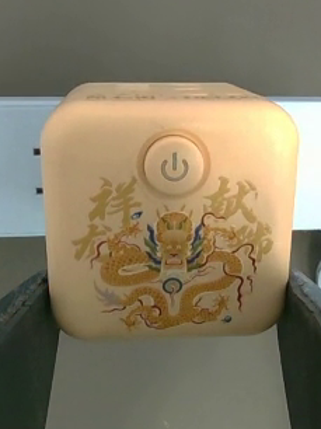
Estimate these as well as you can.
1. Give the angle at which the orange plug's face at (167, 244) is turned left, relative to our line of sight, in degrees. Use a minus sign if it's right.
-4
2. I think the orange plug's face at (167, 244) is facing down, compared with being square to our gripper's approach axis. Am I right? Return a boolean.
False
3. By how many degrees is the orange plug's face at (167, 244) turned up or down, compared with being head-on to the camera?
Down by 17°.
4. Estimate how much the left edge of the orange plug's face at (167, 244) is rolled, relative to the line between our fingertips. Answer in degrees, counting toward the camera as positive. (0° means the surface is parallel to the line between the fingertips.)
5
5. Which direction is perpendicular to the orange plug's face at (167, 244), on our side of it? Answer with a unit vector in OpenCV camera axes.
x=0.06, y=0.24, z=-0.97
